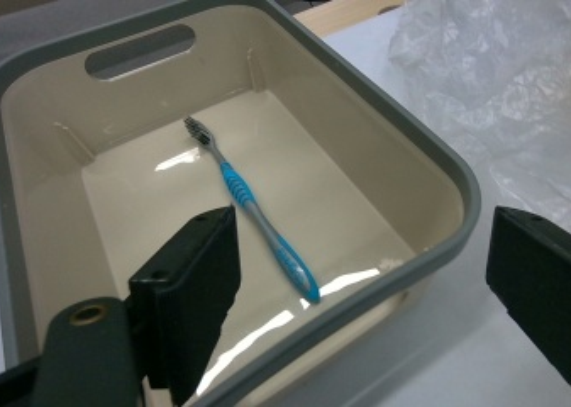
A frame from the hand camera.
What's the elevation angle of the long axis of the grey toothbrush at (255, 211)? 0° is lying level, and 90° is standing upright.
0°
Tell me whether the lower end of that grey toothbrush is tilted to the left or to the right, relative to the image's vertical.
to the right
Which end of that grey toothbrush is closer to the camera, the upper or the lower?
the lower end
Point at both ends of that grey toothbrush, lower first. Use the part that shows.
(317, 302) and (190, 115)
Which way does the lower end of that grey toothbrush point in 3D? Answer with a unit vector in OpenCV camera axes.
[0.50, 0.67, -0.56]
